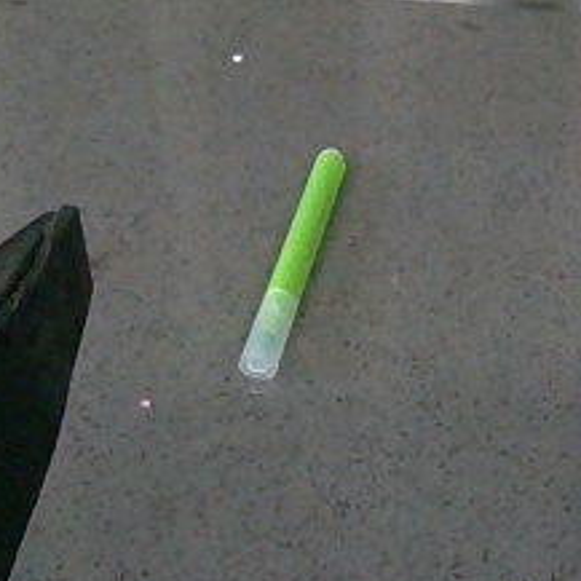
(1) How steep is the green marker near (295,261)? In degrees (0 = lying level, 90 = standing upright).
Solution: 3°
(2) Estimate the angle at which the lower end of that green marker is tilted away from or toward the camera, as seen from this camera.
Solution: toward the camera by 42°
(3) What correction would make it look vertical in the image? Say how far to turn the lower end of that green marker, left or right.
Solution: turn it right by 20°
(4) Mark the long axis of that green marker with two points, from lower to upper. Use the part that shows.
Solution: (253,378) and (335,150)
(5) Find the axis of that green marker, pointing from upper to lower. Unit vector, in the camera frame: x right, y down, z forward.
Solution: (-0.26, 0.72, -0.64)
